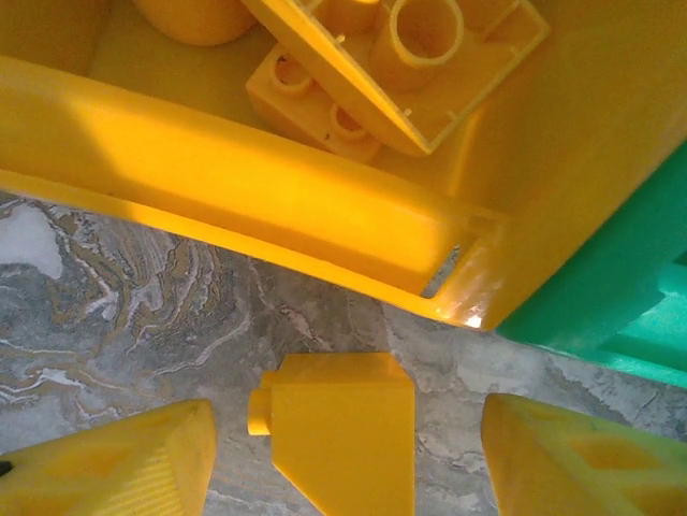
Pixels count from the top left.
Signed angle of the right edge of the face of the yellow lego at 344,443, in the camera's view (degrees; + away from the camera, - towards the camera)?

3

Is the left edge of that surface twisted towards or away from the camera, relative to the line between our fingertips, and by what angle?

towards the camera by 3 deg

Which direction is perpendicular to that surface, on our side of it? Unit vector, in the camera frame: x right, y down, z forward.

[0.05, -0.04, -1.00]

